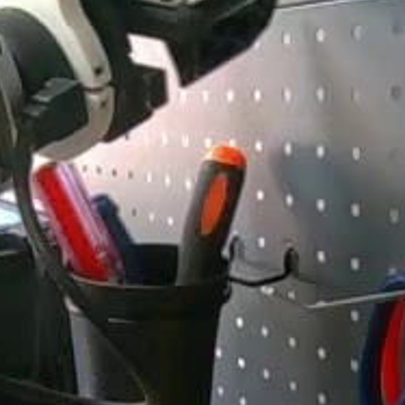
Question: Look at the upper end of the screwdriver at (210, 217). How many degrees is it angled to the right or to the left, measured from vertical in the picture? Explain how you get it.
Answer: Ends: upper (230, 145); lower (191, 286)
Result: 15° right

